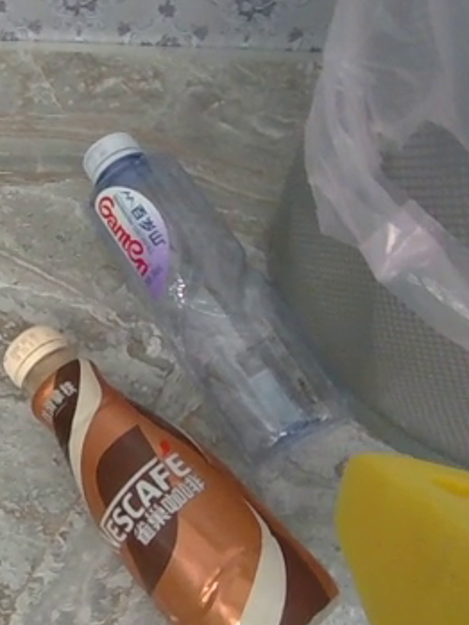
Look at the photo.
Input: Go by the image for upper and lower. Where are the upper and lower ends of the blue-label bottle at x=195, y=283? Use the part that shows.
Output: x=99, y=139 and x=300, y=441
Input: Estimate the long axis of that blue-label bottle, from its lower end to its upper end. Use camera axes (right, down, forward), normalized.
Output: (-0.53, -0.83, 0.19)
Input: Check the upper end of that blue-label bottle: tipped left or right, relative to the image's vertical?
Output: left
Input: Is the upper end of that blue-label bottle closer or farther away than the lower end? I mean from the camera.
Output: farther away
